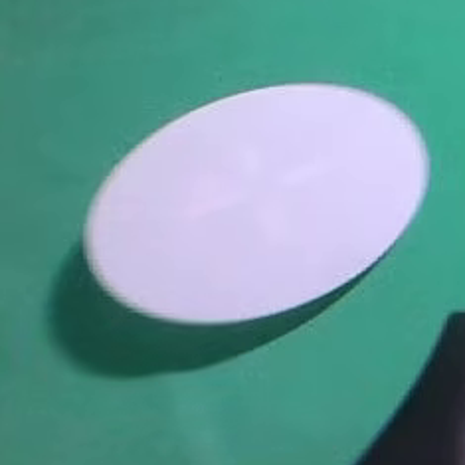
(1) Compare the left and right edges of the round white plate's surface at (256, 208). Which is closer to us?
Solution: Right
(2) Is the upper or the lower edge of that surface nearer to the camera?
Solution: Lower
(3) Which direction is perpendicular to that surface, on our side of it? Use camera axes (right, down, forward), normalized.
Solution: (-0.31, -0.68, -0.66)
